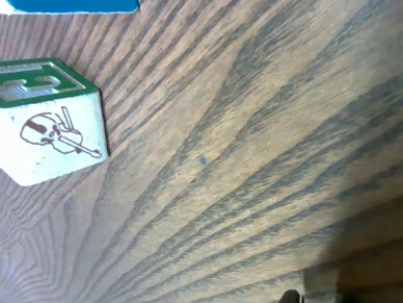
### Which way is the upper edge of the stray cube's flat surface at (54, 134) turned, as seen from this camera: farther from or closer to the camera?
closer

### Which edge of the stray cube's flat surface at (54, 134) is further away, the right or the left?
right

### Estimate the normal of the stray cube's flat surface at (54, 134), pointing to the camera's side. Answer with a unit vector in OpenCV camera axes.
x=0.64, y=0.48, z=-0.60

